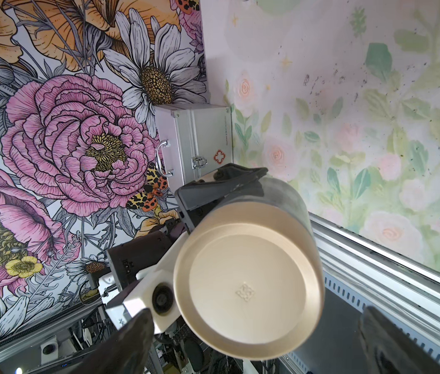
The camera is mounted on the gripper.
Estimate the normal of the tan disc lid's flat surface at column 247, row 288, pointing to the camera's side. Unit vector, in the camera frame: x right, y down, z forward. (-0.36, 0.22, -0.91)
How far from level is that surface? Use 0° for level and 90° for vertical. 38 deg
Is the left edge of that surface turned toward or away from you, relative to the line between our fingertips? away
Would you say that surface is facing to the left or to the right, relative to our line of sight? left
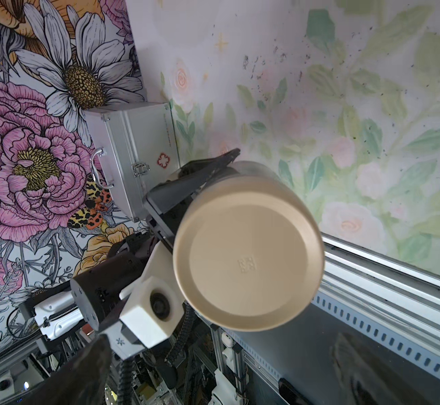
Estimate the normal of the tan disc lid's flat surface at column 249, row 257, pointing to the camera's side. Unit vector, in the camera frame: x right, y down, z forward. (-0.08, 0.23, -0.97)
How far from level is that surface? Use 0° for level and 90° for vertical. 44 deg
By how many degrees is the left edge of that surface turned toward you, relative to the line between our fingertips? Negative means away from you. -3
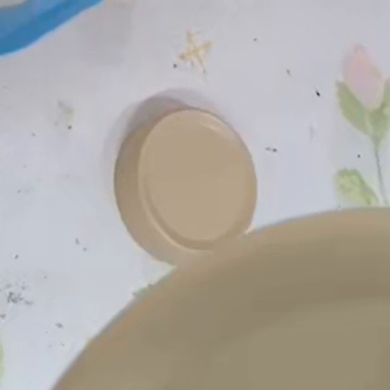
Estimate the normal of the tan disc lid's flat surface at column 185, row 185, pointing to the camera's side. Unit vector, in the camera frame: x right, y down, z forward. (0.53, -0.20, -0.82)
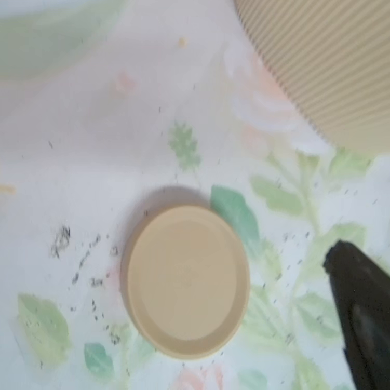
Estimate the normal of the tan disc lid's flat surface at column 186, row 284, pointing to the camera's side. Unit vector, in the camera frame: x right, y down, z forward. (0.25, -0.08, -0.96)
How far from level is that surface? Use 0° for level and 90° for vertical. 1 deg
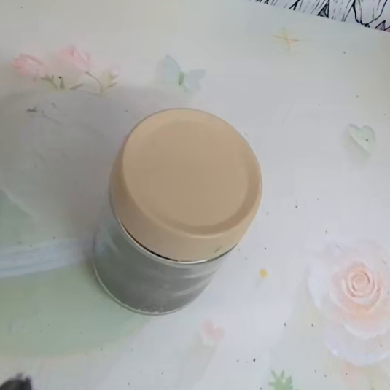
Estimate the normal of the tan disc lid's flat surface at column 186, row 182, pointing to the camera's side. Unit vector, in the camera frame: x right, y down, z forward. (0.26, -0.48, -0.84)
